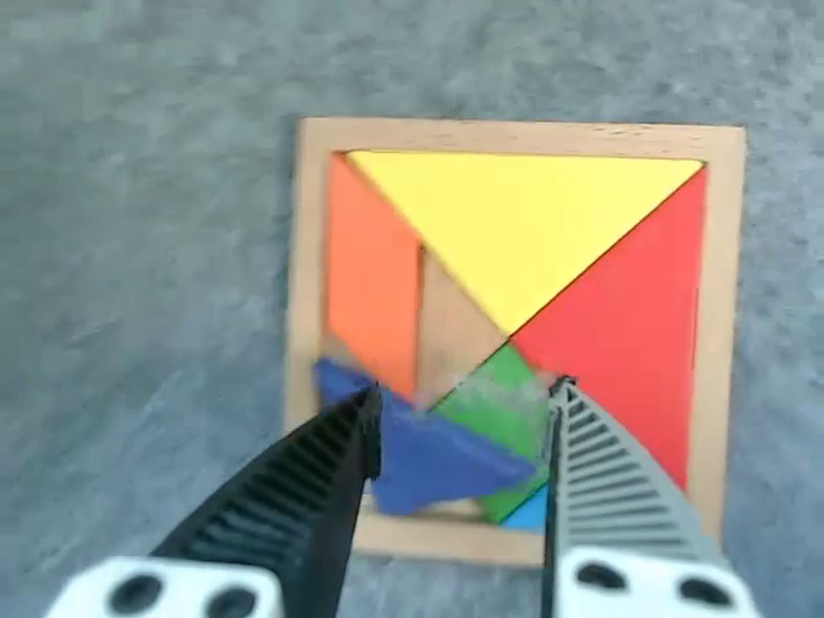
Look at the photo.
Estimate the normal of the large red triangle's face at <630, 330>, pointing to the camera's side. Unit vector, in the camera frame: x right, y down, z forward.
[-0.09, -0.02, -1.00]
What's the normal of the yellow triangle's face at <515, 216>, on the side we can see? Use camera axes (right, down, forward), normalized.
[-0.11, -0.05, -0.99]
